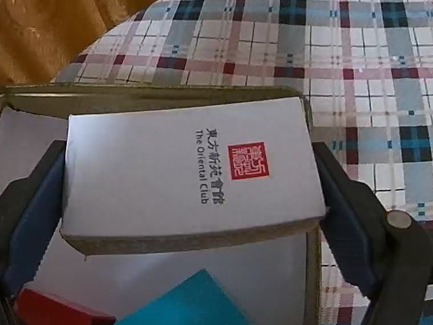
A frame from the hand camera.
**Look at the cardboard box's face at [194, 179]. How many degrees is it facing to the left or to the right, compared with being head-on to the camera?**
left by 3 deg

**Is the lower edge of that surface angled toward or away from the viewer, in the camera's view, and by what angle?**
toward by 18 deg

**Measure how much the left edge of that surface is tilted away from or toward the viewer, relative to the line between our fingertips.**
away by 4 deg

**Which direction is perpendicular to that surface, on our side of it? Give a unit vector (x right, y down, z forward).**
(0.00, -0.35, -0.94)

